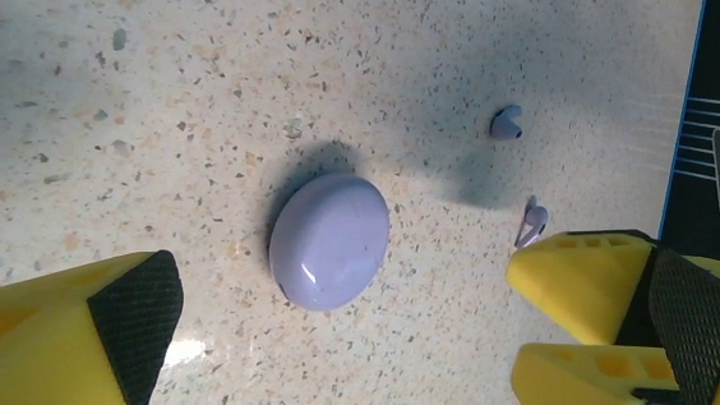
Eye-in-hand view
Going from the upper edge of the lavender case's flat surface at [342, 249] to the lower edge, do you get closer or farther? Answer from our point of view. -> farther
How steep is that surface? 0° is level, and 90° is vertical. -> 1°
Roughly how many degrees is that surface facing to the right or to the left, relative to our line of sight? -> 47° to the right
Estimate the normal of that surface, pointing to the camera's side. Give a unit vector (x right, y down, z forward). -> (0.71, 0.28, -0.65)
